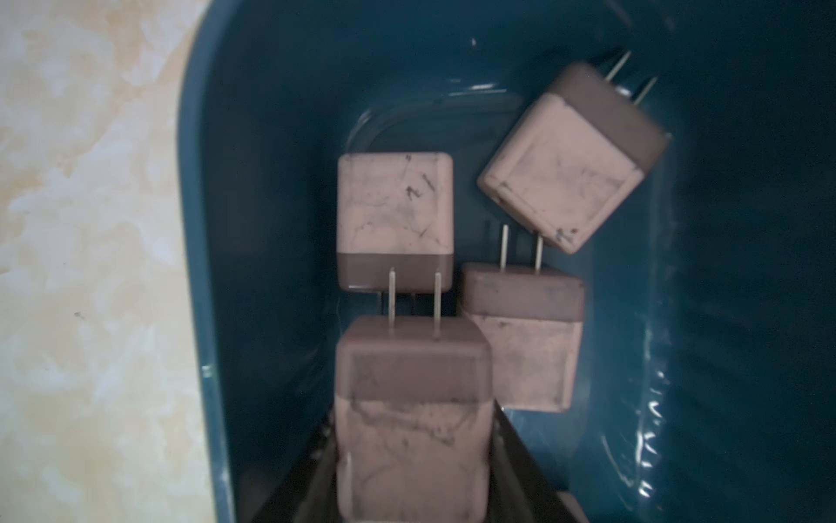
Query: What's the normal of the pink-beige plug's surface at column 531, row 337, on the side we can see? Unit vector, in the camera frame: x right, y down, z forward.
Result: x=-0.01, y=0.05, z=-1.00
